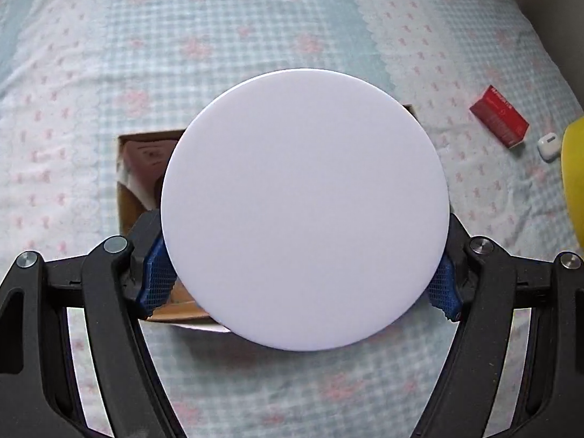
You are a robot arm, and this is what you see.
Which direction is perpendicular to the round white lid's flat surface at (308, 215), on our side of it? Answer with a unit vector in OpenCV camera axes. x=0.04, y=0.10, z=-0.99
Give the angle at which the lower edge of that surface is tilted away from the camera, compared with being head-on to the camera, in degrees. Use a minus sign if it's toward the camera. 5
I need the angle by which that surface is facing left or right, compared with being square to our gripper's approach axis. 3 deg right.
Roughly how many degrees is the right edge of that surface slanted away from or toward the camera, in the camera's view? 5 deg away from the camera.
